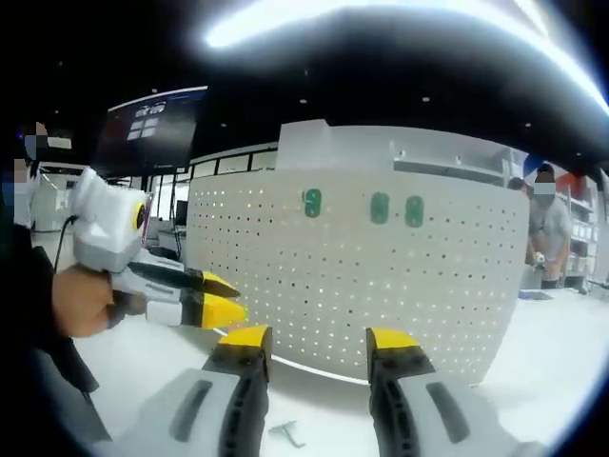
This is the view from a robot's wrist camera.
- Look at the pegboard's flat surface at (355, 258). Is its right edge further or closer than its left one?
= closer
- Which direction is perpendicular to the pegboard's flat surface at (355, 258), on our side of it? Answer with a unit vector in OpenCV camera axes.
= (-0.40, 0.01, -0.92)
